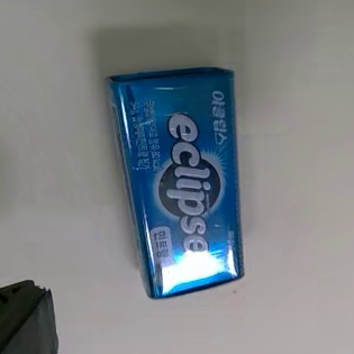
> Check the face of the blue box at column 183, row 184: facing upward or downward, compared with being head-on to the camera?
down
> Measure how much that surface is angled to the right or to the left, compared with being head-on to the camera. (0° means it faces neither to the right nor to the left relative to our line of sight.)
right by 15°
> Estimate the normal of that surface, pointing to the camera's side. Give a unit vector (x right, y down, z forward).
x=0.23, y=0.30, z=-0.93
